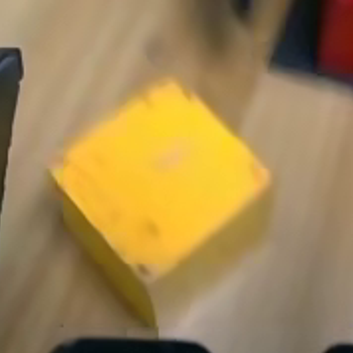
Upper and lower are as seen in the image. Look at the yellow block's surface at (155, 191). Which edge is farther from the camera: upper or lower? The upper edge
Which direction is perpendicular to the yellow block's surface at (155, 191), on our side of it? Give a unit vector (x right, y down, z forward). [-0.04, -0.42, -0.91]
